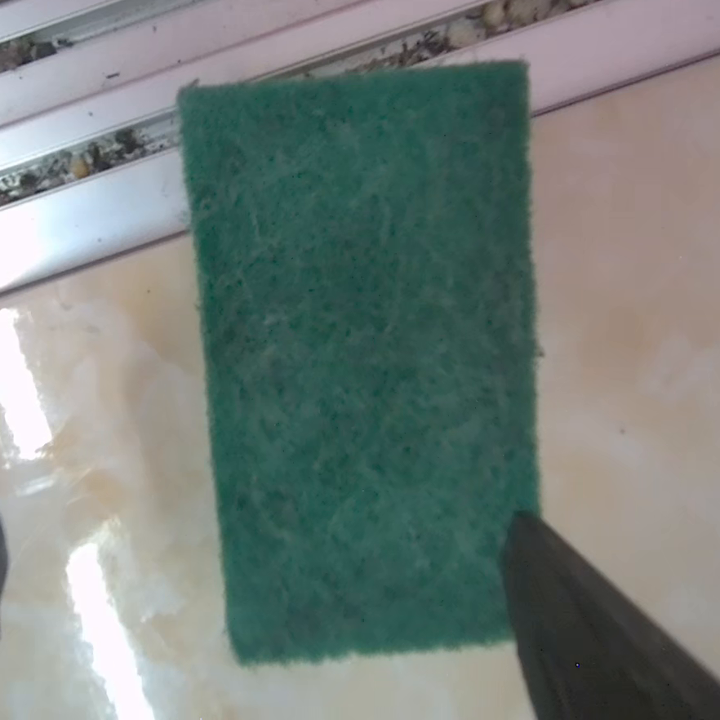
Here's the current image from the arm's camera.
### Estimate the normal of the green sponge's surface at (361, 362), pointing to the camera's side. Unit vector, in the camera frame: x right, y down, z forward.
(0.21, 0.31, -0.93)

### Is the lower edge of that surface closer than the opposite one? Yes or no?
no

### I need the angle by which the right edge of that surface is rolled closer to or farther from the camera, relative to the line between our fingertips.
farther from the camera by 1°

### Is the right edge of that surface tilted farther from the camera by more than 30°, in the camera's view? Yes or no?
no

